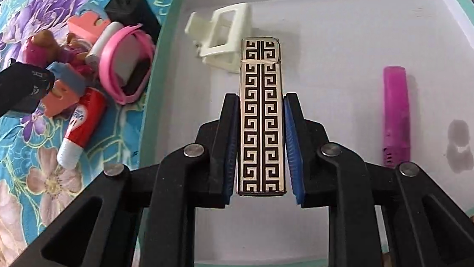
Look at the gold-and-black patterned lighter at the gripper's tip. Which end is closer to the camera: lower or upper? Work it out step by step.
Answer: Ends: upper <260, 37>; lower <263, 196>
Axis, lower to upper (right, down, forward): x=0.04, y=-0.94, z=0.35
Result: The lower end.
